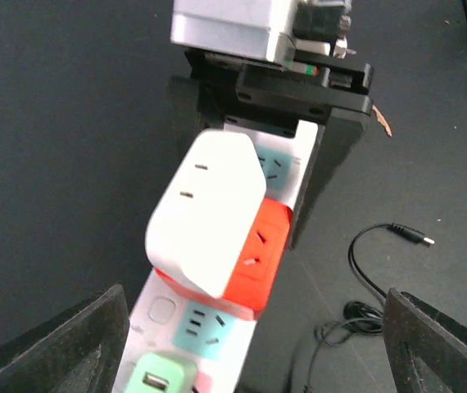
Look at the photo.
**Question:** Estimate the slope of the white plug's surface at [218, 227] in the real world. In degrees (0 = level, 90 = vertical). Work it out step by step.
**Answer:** Normal (right, down, forward): x=0.88, y=0.20, z=-0.42
Up: x=-0.04, y=-0.44, z=-0.90
Result: 75°.

